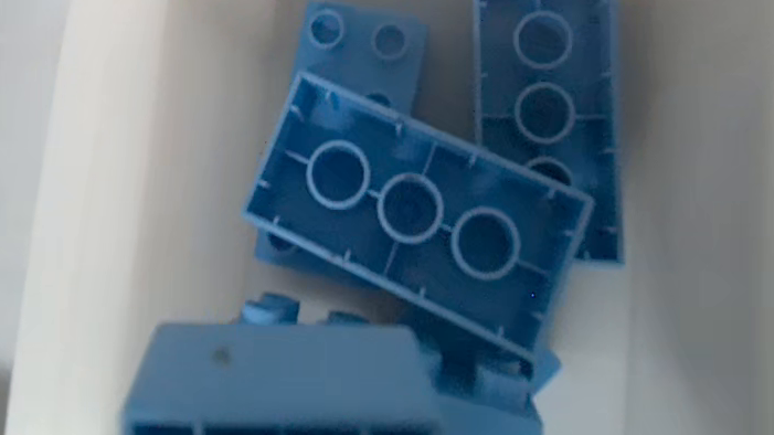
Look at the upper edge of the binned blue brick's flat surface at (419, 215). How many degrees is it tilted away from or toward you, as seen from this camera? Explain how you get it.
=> Normal (right, down, forward): x=-0.08, y=-0.07, z=-0.99
Result: Away by 4 degrees
